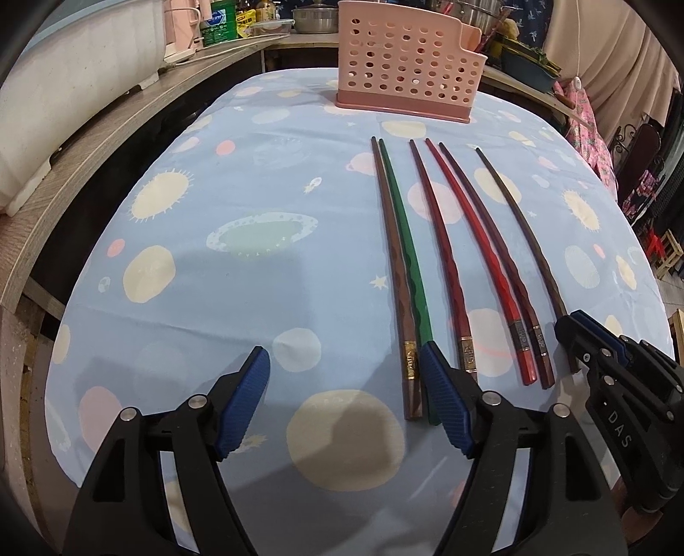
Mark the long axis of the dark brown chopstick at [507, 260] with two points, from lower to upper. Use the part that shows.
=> [549, 387] and [439, 143]
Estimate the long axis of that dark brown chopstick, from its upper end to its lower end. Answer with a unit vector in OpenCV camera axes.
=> (0.09, 0.85, -0.52)
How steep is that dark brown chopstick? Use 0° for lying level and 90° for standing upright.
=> 0°.
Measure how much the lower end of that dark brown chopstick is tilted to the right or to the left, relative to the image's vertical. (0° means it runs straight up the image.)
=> 24° to the right.
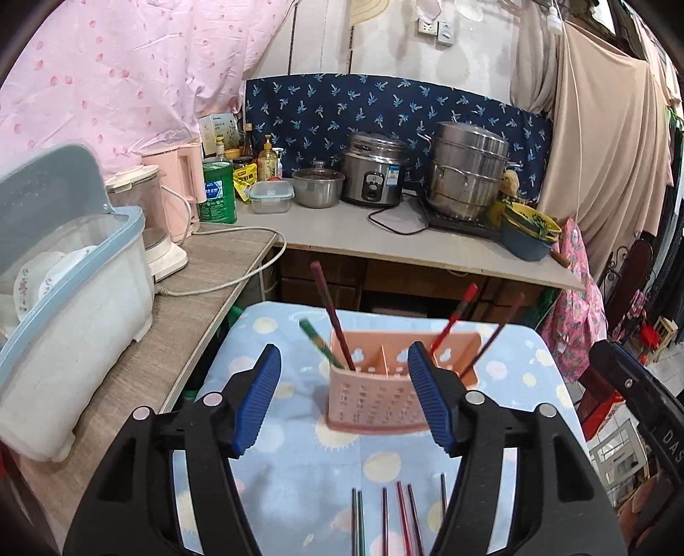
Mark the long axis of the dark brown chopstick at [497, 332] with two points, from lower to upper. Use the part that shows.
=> [467, 369] and [524, 294]
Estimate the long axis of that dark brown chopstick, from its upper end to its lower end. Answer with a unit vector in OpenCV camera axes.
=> (-0.54, 0.81, 0.23)
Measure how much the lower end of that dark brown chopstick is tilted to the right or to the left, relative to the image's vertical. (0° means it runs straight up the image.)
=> 37° to the left.
